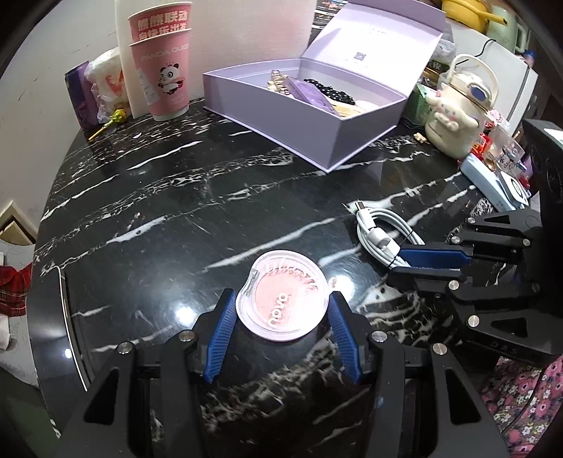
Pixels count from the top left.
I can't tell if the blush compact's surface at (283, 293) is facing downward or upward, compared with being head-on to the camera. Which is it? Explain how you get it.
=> Normal (right, down, forward): x=0.09, y=-0.50, z=-0.86
Result: upward
